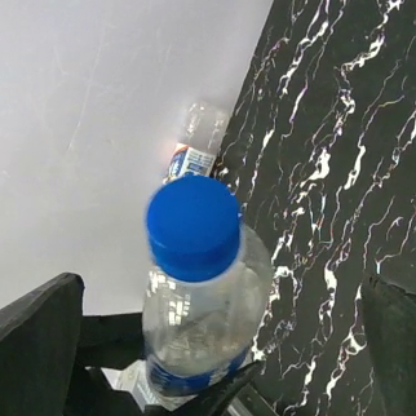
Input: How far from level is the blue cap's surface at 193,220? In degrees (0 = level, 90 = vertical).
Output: 54 degrees
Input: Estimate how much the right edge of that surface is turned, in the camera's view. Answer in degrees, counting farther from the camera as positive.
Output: -3
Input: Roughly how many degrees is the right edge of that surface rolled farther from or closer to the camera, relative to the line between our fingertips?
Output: 1 degree farther
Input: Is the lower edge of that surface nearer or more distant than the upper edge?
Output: Nearer
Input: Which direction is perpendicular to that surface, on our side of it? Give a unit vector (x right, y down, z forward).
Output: [-0.02, -0.42, -0.91]
